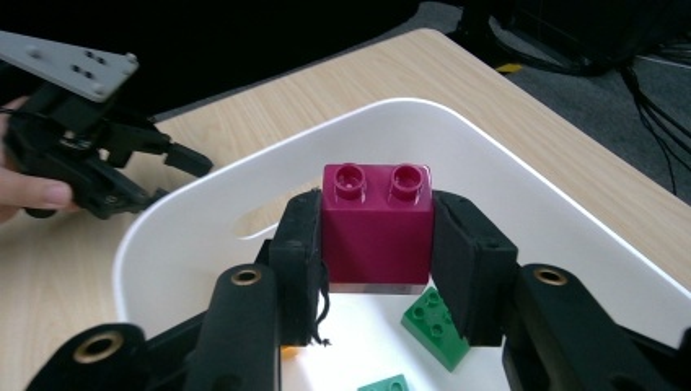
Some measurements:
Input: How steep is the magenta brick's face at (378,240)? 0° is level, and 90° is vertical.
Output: 55°
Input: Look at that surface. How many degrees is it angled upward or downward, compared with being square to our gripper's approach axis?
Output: down by 2°
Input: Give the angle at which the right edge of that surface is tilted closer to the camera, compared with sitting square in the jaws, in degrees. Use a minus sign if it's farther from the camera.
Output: 2
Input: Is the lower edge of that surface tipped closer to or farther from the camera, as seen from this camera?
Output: farther
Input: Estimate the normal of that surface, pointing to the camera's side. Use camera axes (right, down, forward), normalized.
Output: (-0.03, 0.33, -0.94)
